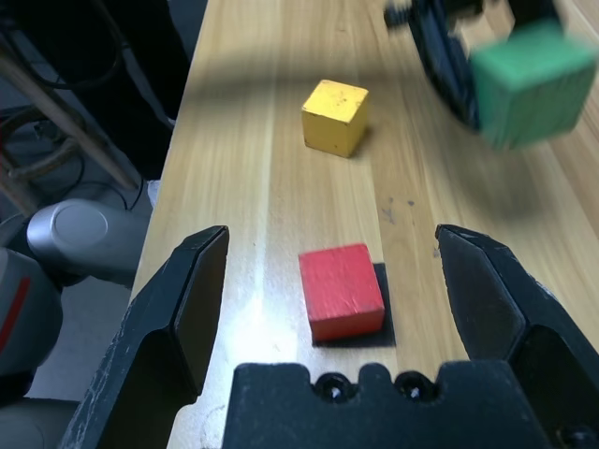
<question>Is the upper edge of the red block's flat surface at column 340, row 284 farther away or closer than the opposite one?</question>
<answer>farther away</answer>
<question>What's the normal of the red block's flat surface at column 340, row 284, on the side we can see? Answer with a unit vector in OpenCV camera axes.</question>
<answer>x=-0.10, y=-0.54, z=-0.83</answer>
